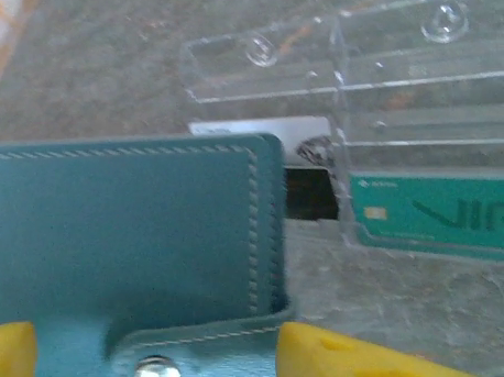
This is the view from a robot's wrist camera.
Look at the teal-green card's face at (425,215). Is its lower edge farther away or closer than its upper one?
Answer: farther away
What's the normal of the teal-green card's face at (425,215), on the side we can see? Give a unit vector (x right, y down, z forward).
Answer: [-0.34, 0.62, -0.70]
